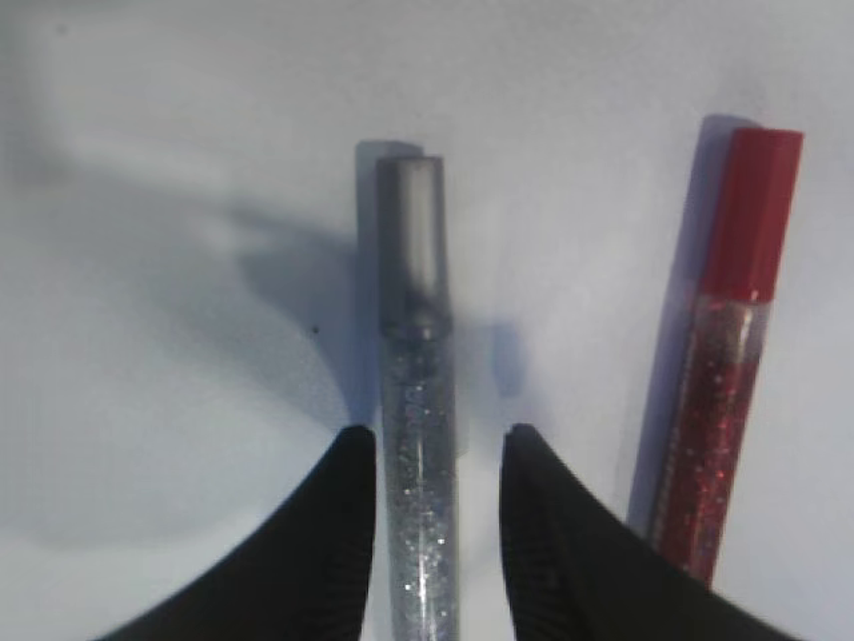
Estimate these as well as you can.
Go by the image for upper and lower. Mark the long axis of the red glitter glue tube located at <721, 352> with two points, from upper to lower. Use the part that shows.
<766, 129> and <677, 575>
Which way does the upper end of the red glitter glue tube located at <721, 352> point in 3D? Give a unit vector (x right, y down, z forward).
x=0.08, y=-0.96, z=-0.28
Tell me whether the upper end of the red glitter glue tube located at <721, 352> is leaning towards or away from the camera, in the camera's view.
towards
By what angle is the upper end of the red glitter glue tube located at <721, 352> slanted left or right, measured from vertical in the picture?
right by 11 deg
